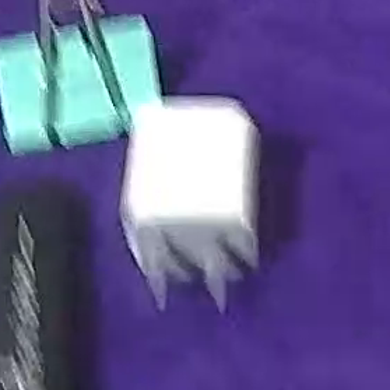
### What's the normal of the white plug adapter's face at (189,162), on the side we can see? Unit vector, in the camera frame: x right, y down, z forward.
(-0.08, -0.52, -0.85)

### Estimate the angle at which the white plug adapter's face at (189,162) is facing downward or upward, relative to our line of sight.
34° up

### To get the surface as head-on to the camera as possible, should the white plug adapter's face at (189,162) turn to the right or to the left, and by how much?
turn it 6° right

